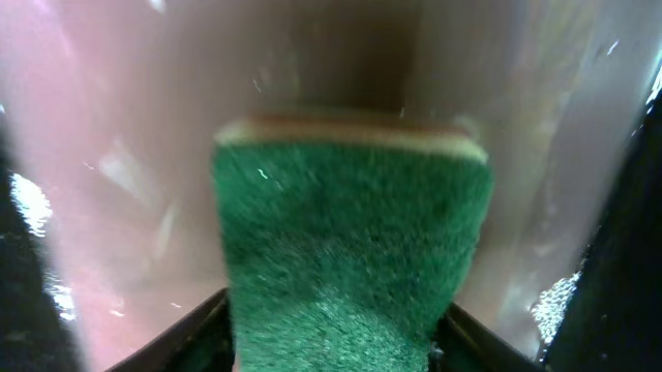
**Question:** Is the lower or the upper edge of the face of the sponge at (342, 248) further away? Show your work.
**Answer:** Normal (right, down, forward): x=-0.06, y=0.38, z=-0.93
Result: lower

